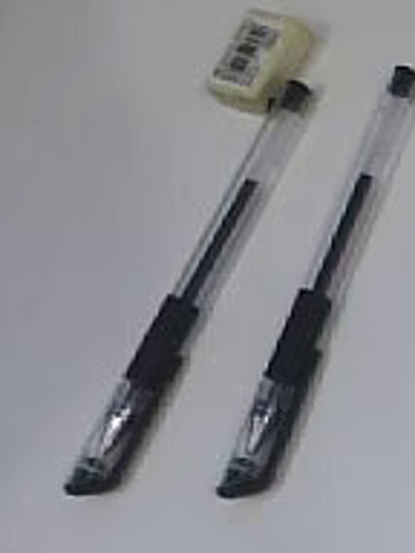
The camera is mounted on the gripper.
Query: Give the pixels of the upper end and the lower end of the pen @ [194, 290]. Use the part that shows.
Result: [304, 85] and [82, 500]
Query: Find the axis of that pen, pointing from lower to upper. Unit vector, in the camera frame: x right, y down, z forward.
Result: [0.44, -0.86, 0.27]
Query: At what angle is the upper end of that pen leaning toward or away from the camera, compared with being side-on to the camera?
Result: 15° away
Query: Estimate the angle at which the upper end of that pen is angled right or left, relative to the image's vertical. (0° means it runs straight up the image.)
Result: 28° right
